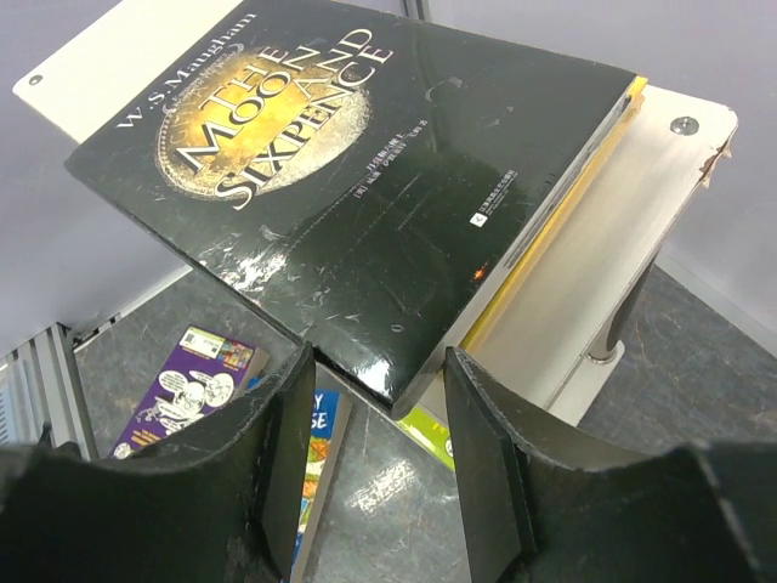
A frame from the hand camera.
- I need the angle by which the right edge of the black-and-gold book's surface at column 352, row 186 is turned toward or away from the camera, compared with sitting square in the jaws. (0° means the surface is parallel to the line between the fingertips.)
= toward the camera by 11°
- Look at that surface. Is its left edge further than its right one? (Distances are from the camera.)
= yep
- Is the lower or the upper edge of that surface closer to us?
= the lower edge
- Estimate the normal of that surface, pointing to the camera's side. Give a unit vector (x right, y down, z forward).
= [-0.18, -0.48, -0.86]
